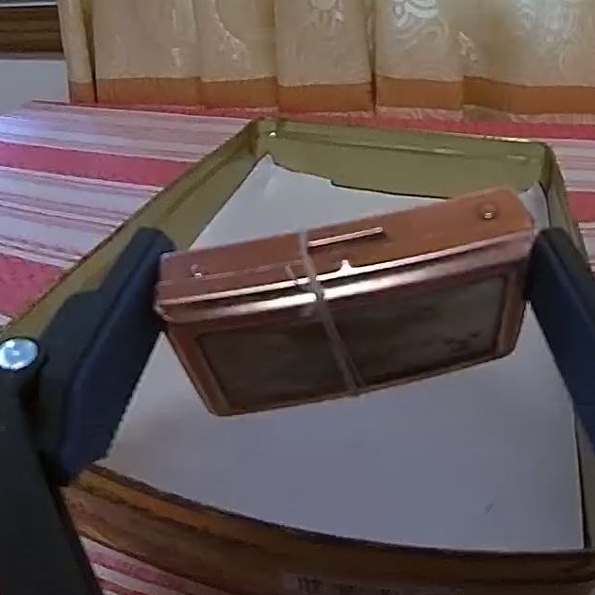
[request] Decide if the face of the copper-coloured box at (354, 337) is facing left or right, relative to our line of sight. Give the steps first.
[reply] Normal (right, down, forward): [0.11, 0.71, -0.69]
Result: Right.
